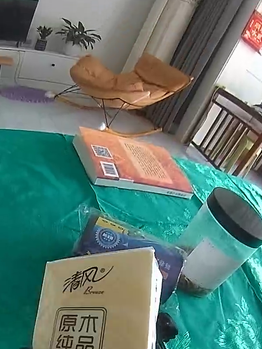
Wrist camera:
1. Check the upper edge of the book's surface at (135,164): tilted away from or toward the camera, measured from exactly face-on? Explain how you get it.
Normal (right, down, forward): (0.44, -0.75, -0.50)
Result: away
